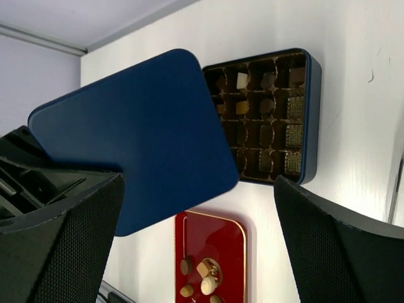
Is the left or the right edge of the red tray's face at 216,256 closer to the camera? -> The right edge
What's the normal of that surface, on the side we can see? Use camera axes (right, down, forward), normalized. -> [-0.63, 0.01, -0.78]
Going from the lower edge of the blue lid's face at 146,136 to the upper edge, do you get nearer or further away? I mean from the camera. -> Nearer
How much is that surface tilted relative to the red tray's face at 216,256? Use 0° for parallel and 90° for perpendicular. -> 53 deg
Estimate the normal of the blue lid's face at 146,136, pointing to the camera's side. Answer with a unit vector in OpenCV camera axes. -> [0.19, 0.33, -0.93]
